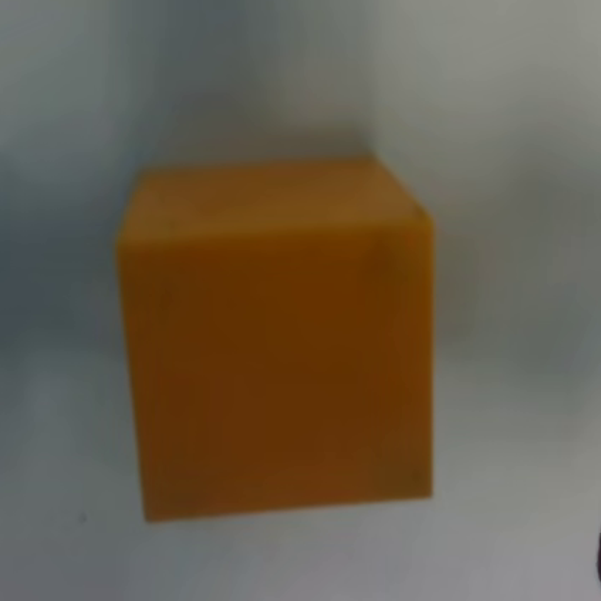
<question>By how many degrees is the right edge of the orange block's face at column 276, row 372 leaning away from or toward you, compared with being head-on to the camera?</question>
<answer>Away by 4 deg.</answer>
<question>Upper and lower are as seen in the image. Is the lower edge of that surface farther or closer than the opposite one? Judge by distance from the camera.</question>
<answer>Farther.</answer>
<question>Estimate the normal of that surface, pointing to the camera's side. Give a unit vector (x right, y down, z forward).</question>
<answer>[0.10, 0.30, -0.95]</answer>
